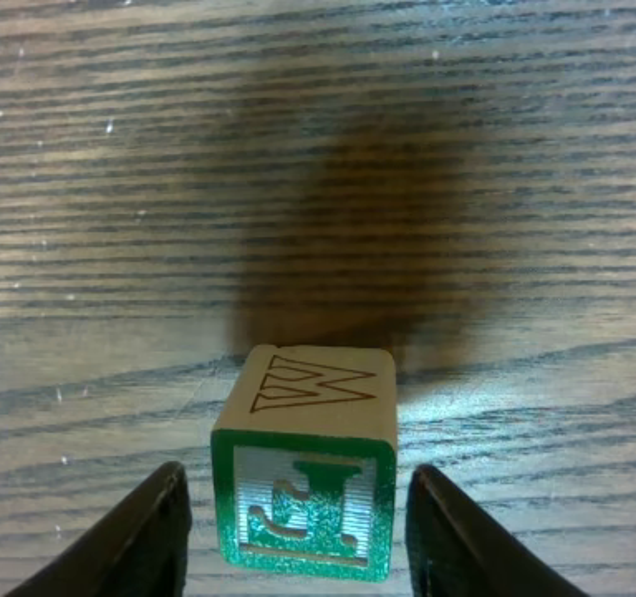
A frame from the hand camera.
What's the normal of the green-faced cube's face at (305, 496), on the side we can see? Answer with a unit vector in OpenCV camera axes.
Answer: (-0.13, 0.27, -0.95)
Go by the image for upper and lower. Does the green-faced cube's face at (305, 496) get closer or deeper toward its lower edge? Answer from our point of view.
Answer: Deeper.
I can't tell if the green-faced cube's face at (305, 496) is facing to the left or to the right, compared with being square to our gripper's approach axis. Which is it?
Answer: To the left.
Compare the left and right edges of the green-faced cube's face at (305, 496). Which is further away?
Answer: The left edge.
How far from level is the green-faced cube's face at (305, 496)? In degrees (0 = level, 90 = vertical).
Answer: 5°.
